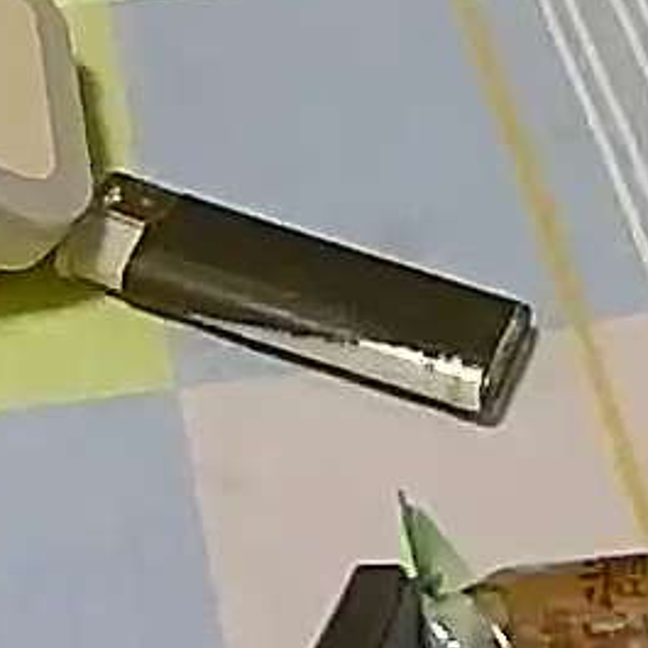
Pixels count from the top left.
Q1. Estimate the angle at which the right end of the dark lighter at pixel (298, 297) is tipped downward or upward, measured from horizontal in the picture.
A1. down by 20 degrees

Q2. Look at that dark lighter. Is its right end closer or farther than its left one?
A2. closer

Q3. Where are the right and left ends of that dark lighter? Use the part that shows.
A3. (523, 375) and (73, 216)

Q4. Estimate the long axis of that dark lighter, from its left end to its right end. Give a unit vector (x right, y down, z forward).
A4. [0.91, 0.32, -0.26]

